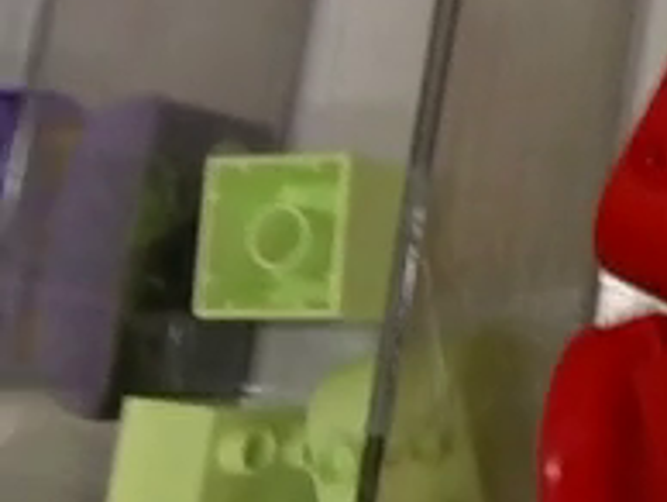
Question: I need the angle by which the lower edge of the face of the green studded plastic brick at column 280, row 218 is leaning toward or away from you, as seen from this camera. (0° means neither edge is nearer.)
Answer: Toward me by 8°.

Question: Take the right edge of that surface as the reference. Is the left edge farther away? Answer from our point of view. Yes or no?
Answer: Yes.

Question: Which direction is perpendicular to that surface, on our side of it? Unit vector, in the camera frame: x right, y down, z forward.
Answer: x=-0.54, y=-0.09, z=-0.84

